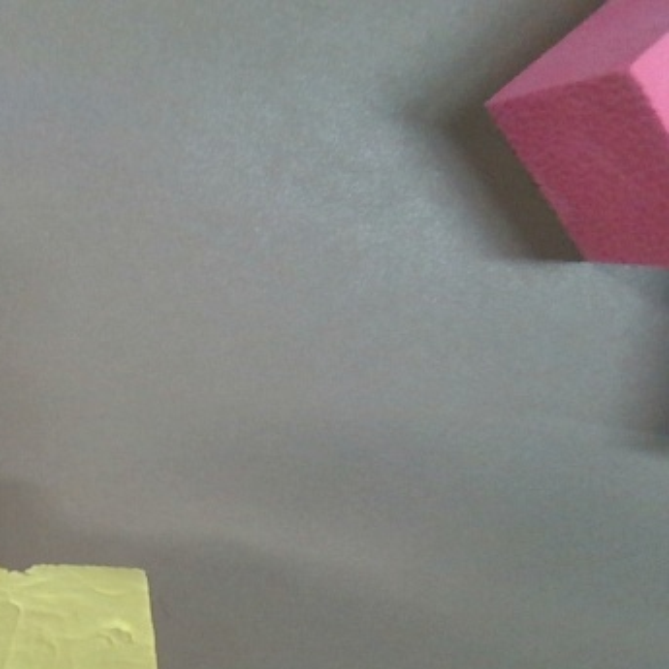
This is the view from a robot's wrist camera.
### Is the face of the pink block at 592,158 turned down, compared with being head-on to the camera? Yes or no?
Yes.

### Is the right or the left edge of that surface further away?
Left.

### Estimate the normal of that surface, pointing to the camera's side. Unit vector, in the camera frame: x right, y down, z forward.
[-0.75, 0.64, -0.18]

